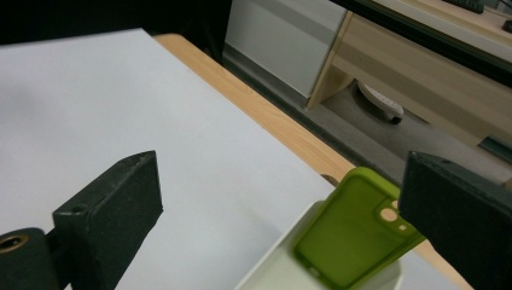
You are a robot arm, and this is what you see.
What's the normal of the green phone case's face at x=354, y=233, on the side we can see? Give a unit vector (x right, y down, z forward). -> [-0.57, 0.39, -0.72]
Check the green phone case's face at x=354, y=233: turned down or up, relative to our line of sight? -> Down
